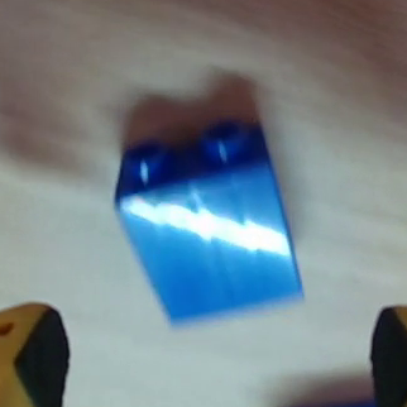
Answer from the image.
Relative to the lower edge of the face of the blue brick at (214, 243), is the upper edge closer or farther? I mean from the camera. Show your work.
Normal (right, down, forward): [0.03, 0.58, -0.81]
Result: closer
